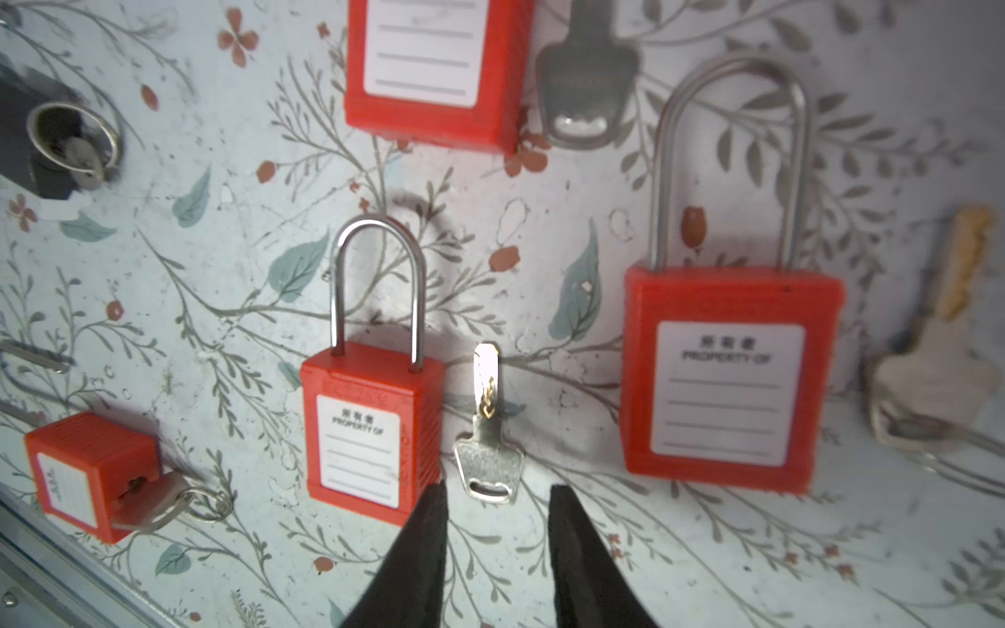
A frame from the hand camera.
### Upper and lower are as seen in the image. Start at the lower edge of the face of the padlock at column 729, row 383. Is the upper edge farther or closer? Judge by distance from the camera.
closer

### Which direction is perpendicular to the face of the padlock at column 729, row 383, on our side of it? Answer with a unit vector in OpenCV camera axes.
(-0.24, 0.26, -0.93)

